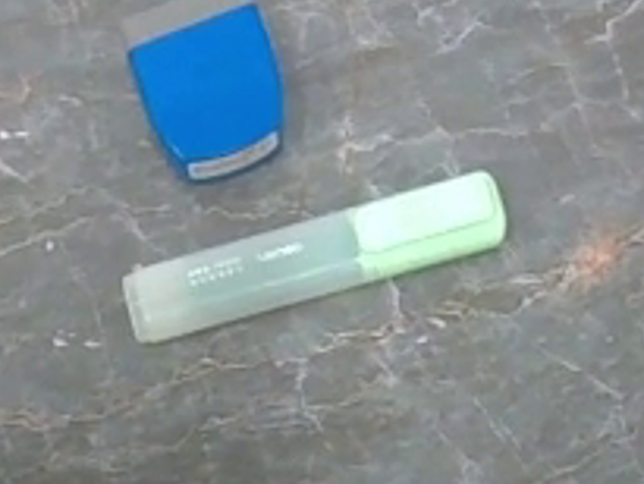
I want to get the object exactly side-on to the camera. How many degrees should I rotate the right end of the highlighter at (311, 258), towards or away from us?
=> turn it 3° towards us
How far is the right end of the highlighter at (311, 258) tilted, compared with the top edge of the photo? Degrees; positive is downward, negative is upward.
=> -16
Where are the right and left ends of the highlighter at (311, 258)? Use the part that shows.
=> (503, 203) and (128, 310)
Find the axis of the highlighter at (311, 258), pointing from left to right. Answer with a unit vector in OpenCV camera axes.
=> (0.97, -0.25, 0.06)
